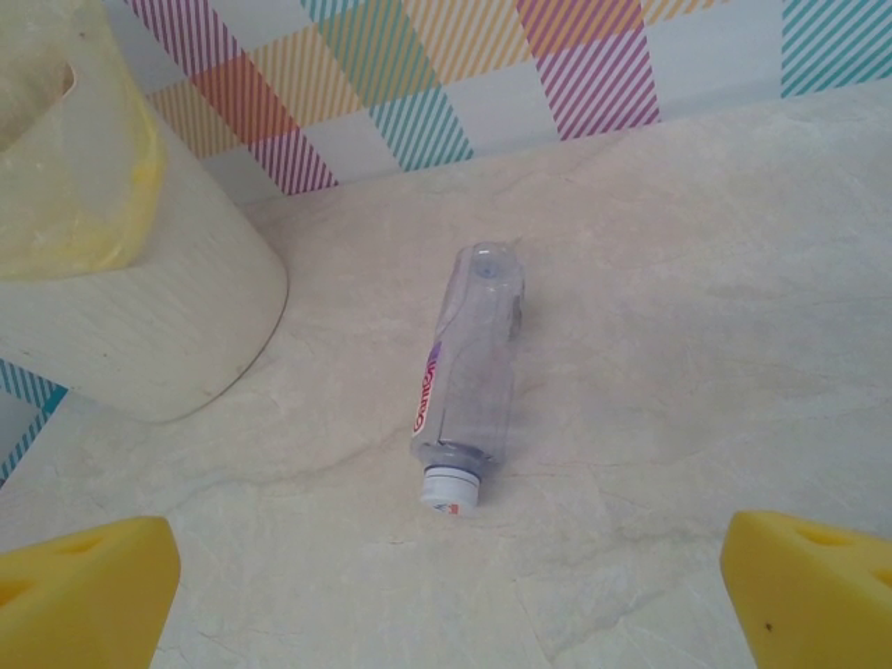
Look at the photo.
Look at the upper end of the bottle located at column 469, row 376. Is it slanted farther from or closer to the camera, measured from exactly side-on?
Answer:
farther from the camera
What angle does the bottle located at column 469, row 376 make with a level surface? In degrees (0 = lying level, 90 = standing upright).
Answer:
4 deg
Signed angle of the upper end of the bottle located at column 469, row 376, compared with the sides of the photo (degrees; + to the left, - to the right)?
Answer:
-8
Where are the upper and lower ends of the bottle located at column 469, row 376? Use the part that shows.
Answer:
column 488, row 242 and column 449, row 513
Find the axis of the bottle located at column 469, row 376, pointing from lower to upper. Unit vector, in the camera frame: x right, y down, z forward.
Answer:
x=0.14, y=-0.76, z=0.63
